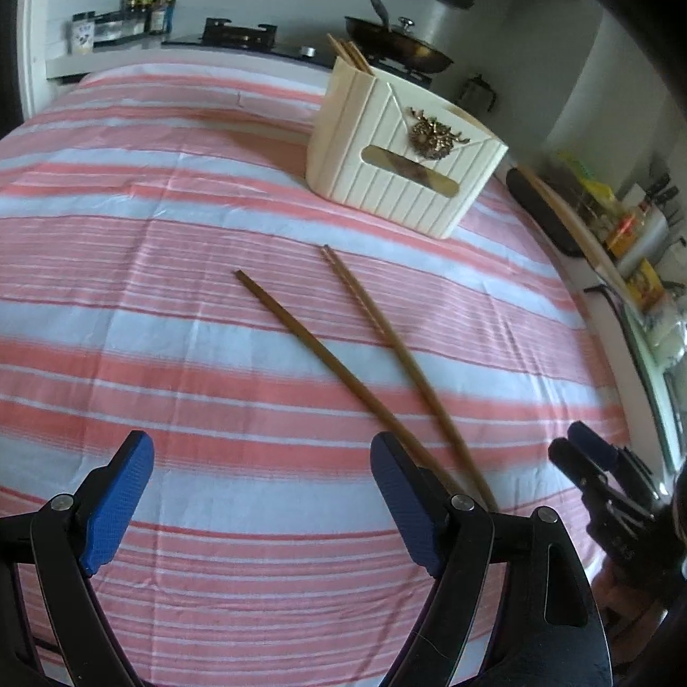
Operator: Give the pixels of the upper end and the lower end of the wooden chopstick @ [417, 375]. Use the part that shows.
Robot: [322, 246] and [493, 512]
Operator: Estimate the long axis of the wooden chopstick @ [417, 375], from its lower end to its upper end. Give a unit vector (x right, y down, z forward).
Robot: x=-0.53, y=-0.80, z=0.28
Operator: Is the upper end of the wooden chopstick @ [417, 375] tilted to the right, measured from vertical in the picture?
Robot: No
